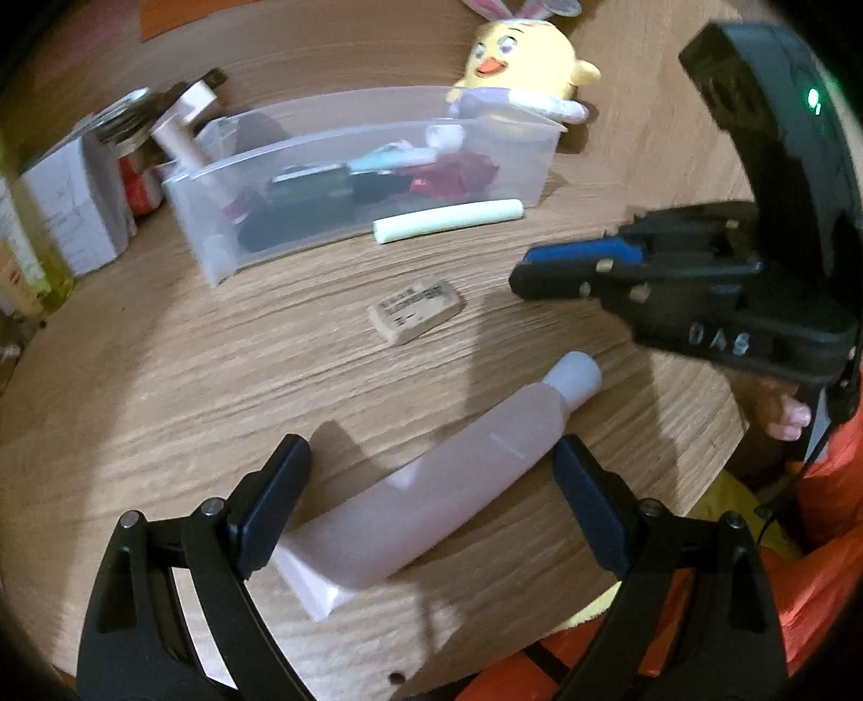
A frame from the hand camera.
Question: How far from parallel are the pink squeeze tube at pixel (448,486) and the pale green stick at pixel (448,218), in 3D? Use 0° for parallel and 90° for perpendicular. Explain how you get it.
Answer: Ends: left (287,588); right (594,360)
Axis, right to left (right, down, forward): (-0.80, 0.50, -0.34)
Other ends: right (524,208); left (373,234)
Other axis, left to right: (0.91, -0.30, 0.27)
Result: 14 deg

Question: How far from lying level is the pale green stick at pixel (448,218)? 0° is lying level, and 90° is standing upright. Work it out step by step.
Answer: Ends: right (524,208); left (373,234)
Axis, left to right (right, down, forward): (0.91, -0.30, 0.27)
Up: (0.05, -0.60, -0.80)
Result: 0 deg

